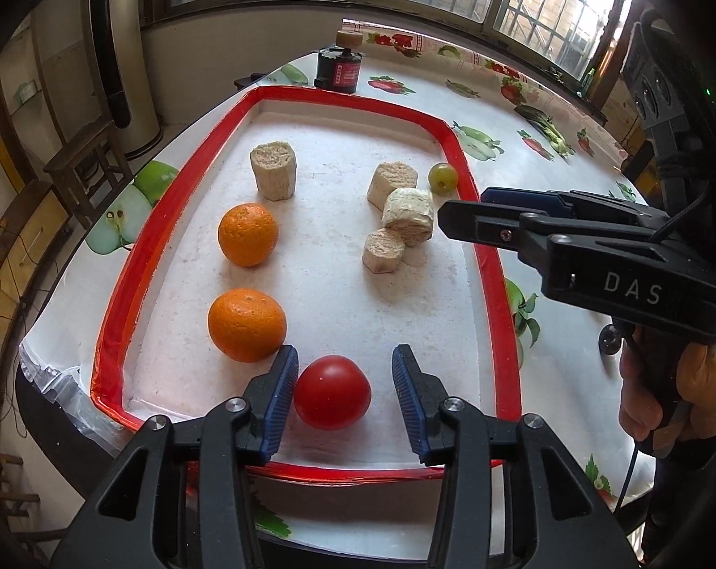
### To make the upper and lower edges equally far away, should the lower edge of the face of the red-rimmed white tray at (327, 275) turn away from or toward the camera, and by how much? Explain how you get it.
Normal (right, down, forward): x=0.20, y=-0.48, z=-0.86
Result: turn it 31° away from the camera

